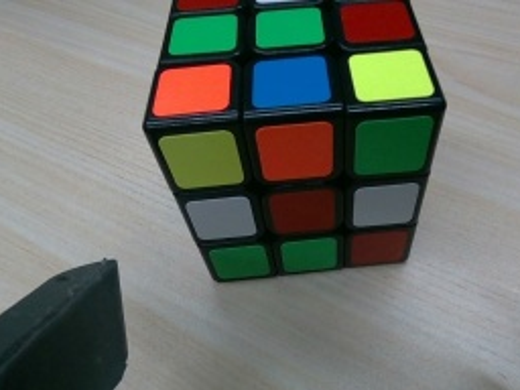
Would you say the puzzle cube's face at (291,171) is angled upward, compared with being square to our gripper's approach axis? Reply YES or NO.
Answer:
NO
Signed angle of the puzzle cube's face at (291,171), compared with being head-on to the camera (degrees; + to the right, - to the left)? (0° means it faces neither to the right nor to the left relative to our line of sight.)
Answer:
5
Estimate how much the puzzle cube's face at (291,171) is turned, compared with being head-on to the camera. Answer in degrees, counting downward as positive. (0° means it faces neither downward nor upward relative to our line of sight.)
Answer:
43
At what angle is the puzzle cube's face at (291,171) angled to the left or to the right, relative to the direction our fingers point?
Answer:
5 degrees to the right
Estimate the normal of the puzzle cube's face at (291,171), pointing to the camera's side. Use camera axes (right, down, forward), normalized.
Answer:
(0.01, 0.72, -0.70)
